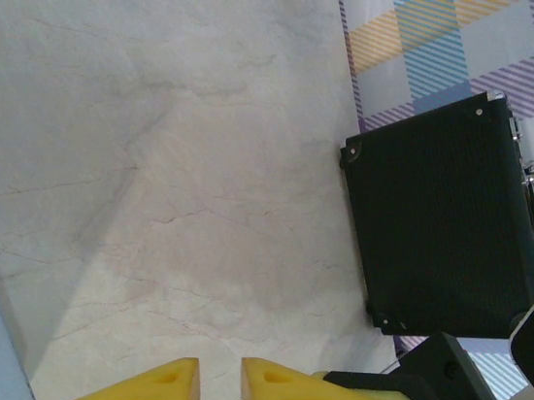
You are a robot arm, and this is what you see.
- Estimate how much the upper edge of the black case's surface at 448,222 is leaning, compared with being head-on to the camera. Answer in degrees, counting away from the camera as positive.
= -5
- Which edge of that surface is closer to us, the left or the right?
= Right.
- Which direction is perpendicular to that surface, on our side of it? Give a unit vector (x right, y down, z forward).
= [-0.62, 0.04, -0.78]
